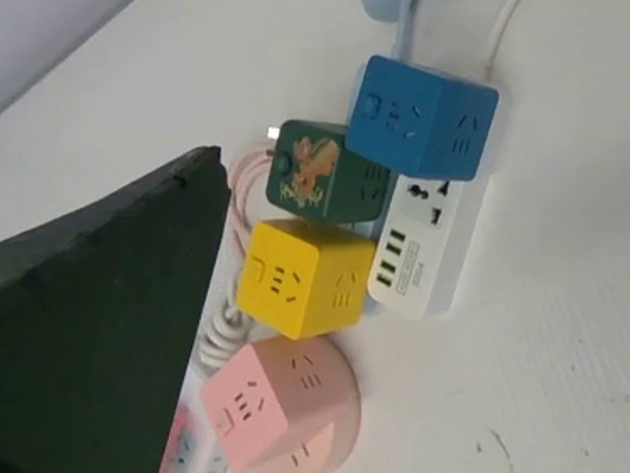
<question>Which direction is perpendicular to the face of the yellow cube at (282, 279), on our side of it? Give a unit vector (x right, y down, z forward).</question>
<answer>[-0.64, 0.04, -0.77]</answer>
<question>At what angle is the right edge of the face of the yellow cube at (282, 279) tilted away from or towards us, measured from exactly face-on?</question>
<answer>42° towards</answer>
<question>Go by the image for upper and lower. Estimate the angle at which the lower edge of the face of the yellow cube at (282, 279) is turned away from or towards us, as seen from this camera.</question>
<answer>6° away</answer>
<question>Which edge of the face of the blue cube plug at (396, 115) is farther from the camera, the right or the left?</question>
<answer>left</answer>
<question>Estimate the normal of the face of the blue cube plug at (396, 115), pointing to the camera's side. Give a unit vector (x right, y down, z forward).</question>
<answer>[-0.70, -0.02, -0.71]</answer>
